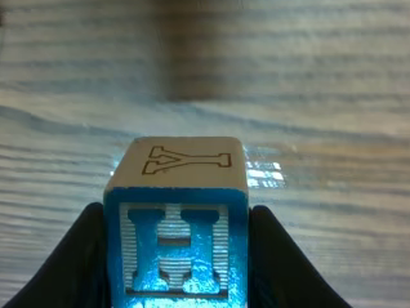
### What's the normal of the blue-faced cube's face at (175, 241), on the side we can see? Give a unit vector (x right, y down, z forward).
x=0.03, y=0.28, z=-0.96

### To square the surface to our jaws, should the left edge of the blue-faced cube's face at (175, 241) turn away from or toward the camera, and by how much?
turn it away from the camera by 1°

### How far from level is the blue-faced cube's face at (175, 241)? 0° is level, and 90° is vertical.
13°

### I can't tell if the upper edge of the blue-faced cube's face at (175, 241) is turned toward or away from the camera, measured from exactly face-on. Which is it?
toward the camera

